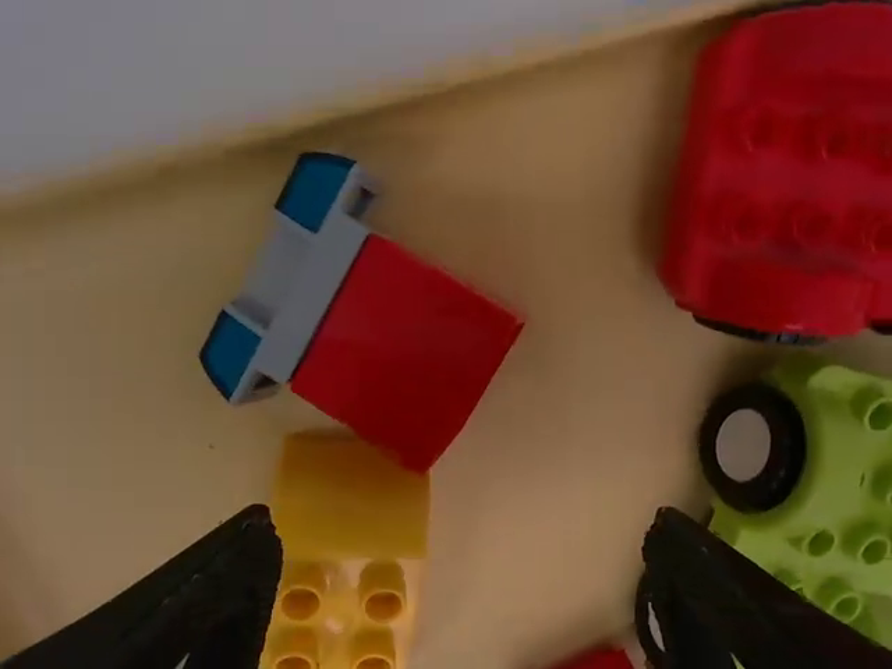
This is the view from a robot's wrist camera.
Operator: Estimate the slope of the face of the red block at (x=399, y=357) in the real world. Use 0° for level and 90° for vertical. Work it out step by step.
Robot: Normal (right, down, forward): (-0.21, 0.05, -0.98)
Up: (0.14, 0.25, -0.96)
Result: 23°
